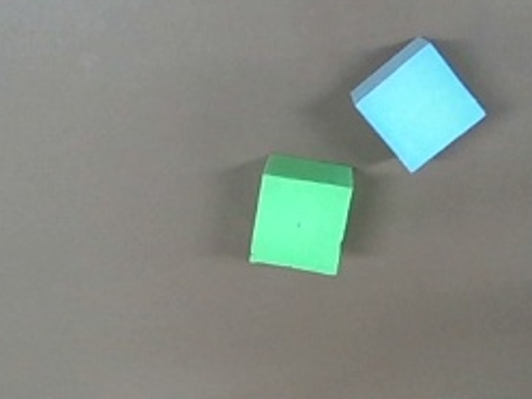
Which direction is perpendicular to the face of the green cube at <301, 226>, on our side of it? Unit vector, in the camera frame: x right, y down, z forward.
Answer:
[-0.08, 0.26, -0.96]
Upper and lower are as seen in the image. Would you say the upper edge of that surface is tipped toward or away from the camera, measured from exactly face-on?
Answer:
toward
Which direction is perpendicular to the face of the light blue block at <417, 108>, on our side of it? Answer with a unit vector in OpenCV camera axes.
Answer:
[-0.07, 0.25, -0.97]
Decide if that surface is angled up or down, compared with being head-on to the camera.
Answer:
down
